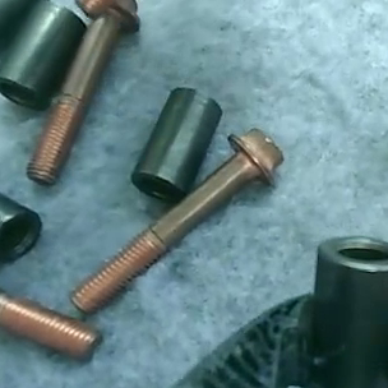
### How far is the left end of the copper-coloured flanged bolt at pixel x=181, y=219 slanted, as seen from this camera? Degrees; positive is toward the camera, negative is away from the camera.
0

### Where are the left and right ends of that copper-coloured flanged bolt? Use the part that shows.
x=78, y=308 and x=271, y=140

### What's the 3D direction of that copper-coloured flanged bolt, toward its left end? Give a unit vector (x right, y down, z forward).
(-0.74, 0.67, -0.04)

